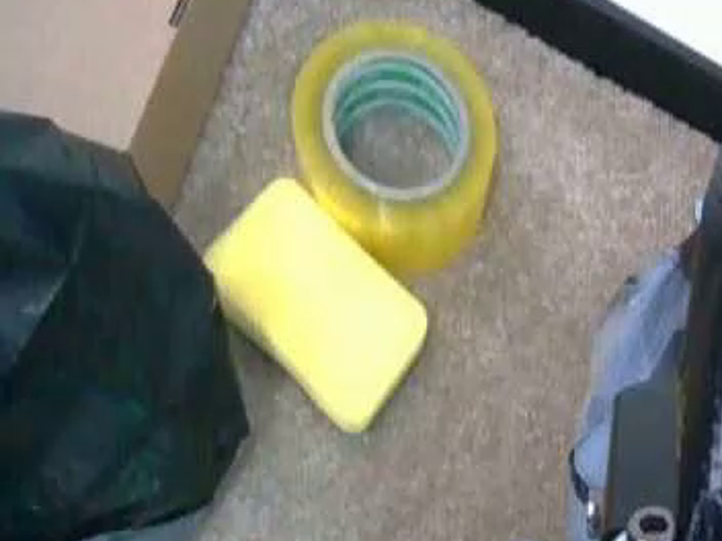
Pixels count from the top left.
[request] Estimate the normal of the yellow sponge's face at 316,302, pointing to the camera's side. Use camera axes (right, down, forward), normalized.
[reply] [-0.06, -0.38, -0.92]
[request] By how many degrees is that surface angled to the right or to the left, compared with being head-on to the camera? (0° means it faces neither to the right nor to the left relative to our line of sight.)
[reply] 7° left
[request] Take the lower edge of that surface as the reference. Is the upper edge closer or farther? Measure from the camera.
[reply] Farther
